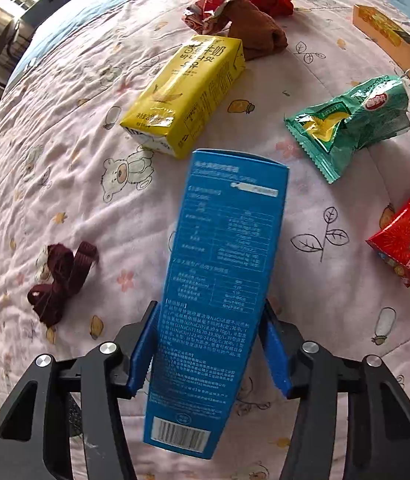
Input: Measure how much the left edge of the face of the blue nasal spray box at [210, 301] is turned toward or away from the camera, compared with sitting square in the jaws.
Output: Away by 7 degrees
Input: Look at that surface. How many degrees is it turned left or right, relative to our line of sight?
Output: Left by 6 degrees
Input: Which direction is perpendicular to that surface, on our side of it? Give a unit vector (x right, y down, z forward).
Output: (-0.12, -0.06, -0.99)
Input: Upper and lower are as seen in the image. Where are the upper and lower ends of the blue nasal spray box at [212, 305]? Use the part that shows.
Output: [242, 152] and [177, 453]
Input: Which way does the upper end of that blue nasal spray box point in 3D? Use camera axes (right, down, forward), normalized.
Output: (0.20, -0.98, 0.04)
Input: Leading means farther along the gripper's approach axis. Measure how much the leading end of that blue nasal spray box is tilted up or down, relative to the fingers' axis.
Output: Up by 75 degrees
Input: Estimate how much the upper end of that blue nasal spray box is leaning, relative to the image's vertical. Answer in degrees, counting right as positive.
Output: 12
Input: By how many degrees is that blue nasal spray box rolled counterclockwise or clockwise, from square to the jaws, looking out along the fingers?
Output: Clockwise by 12 degrees
